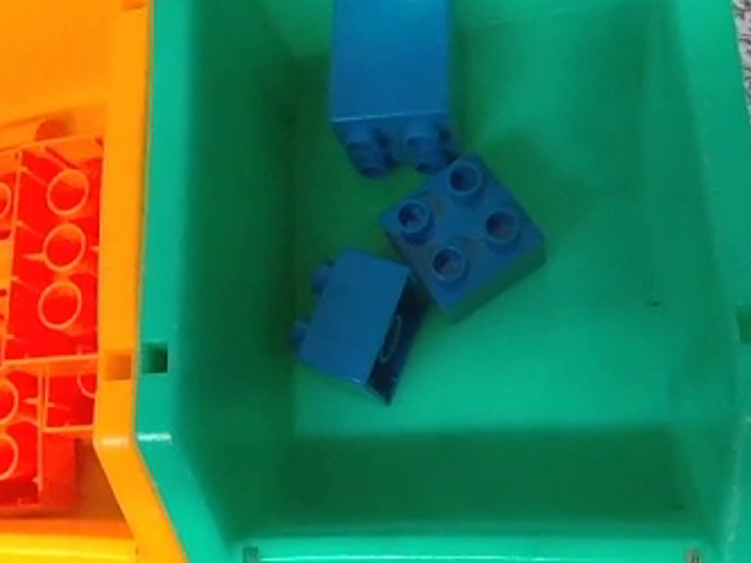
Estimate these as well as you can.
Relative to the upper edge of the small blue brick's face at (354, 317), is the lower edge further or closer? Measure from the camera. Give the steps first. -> Normal (right, down, forward): (-0.21, -0.27, -0.94)
Result: Closer
